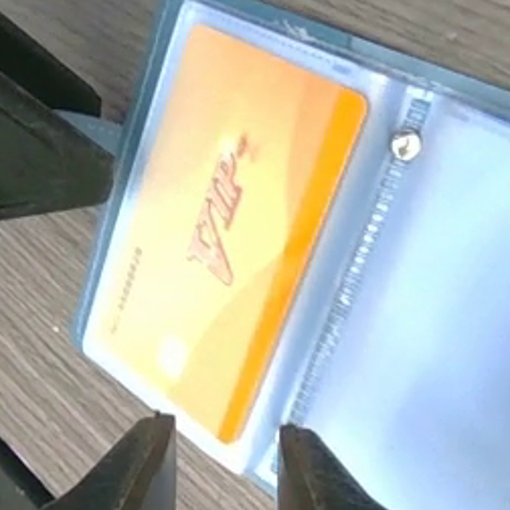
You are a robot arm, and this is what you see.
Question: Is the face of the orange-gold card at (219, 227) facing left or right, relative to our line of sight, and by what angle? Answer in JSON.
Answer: {"direction": "left", "degrees": 41}

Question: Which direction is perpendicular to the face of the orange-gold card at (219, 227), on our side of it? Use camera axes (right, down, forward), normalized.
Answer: (-0.63, 0.00, -0.78)

